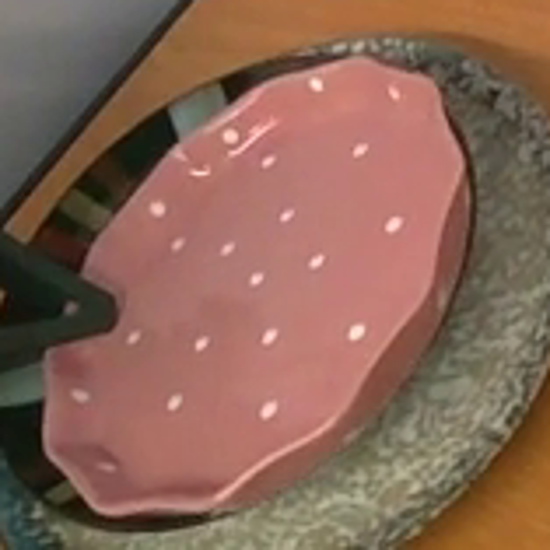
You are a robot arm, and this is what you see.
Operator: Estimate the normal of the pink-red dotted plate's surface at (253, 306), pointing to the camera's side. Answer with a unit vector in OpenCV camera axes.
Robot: x=-0.51, y=-0.54, z=-0.66
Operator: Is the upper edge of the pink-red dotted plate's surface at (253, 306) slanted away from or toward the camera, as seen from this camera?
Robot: Away.
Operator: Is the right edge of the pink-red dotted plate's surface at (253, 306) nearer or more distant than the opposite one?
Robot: Nearer.
